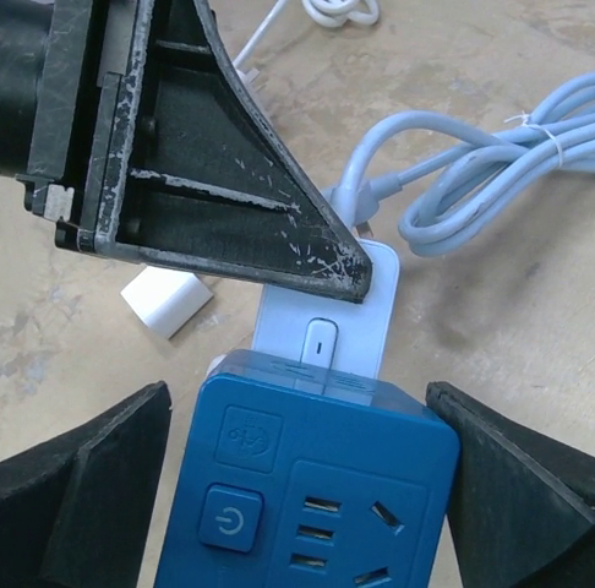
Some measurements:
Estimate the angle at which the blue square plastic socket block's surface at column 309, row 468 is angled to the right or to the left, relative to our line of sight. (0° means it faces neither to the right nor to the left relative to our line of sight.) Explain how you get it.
Normal (right, down, forward): [-0.02, -0.07, -1.00]
Result: 0 degrees.
